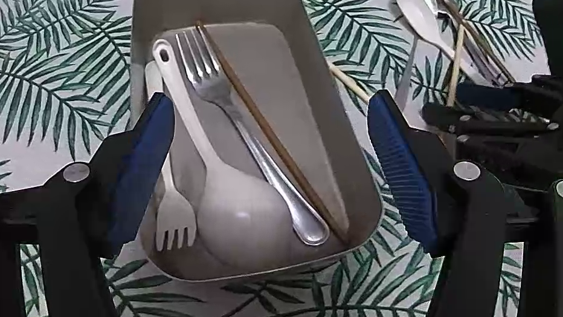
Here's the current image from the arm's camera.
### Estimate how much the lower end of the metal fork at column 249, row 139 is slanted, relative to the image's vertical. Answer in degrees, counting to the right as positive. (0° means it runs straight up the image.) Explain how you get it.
Ends: lower column 325, row 241; upper column 179, row 31
Result: 35

